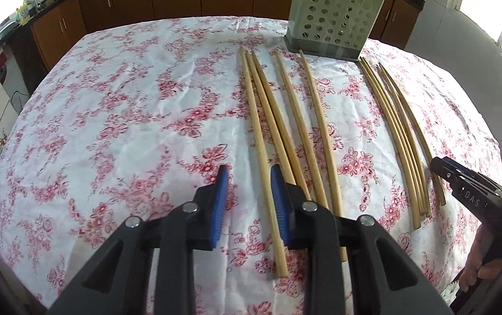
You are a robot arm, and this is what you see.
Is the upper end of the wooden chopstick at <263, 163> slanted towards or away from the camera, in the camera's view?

Away.

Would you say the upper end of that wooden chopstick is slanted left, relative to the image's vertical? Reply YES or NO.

YES

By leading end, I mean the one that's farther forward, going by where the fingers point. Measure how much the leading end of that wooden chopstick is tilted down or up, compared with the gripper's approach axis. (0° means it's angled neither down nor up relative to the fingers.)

36° up.

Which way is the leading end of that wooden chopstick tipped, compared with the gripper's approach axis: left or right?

Left.

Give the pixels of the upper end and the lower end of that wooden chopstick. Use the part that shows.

<241, 48> and <282, 277>

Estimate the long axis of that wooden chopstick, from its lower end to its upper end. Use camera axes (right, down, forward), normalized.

(-0.13, -0.87, 0.47)

